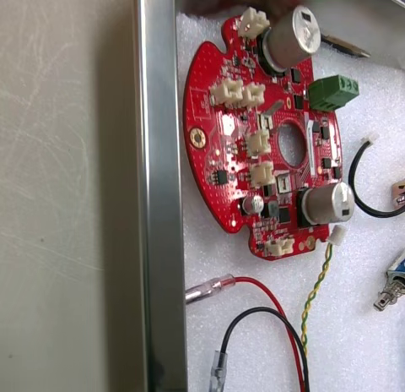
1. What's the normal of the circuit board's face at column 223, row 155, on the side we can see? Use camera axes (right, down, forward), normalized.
(0.52, -0.17, -0.84)
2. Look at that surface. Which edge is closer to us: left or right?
left
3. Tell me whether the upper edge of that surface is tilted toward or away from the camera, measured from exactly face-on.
away
